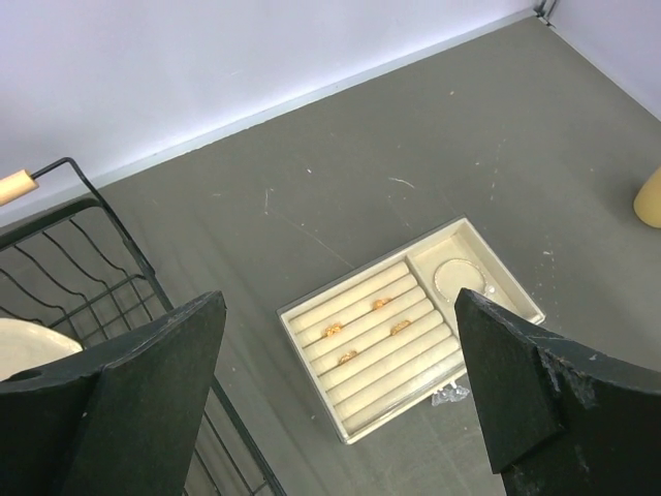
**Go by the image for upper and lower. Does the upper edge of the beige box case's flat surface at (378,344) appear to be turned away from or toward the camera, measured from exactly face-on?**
away

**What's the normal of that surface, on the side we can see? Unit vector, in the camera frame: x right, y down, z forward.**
[0.02, -0.42, -0.91]

